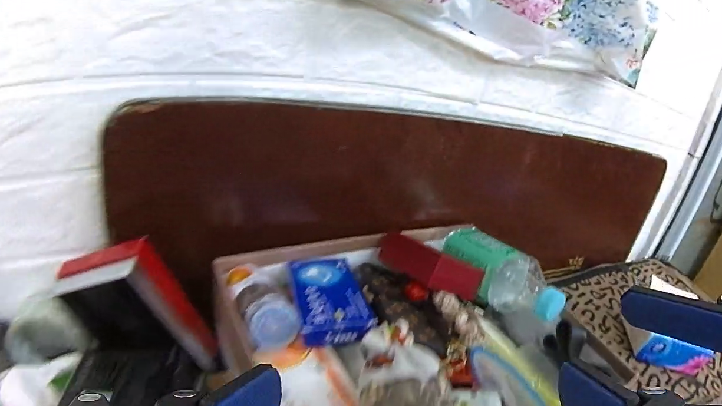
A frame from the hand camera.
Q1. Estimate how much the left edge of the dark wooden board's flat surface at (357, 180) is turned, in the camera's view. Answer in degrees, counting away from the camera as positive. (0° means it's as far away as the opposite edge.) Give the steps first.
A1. Normal (right, down, forward): (0.42, 0.44, -0.79)
Result: -27

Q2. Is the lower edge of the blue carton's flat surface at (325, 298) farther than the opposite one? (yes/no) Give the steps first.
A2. Normal (right, down, forward): (0.05, -0.93, -0.36)
Result: no

